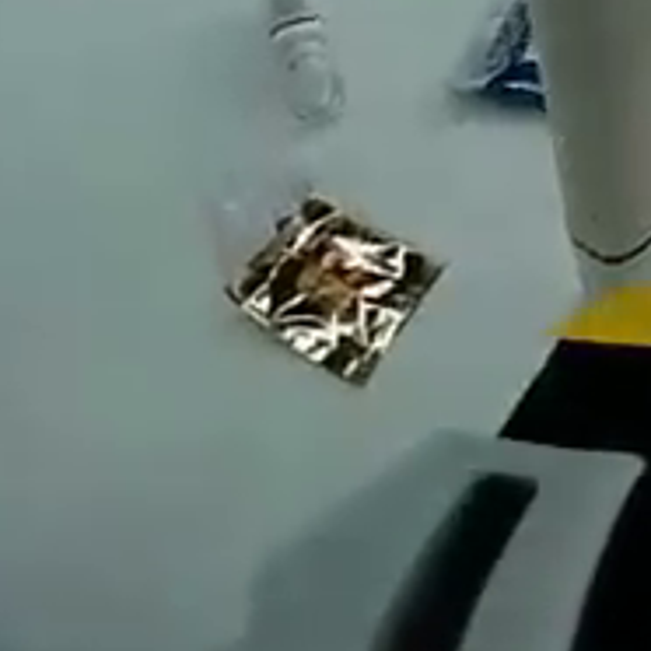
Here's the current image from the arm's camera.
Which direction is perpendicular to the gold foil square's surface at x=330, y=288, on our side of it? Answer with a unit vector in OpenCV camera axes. [-0.28, -0.54, -0.79]
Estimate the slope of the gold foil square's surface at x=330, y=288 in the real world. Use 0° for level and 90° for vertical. 3°
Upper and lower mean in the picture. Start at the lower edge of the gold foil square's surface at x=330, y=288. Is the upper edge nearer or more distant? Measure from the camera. more distant
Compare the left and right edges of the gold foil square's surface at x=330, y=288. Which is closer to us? right
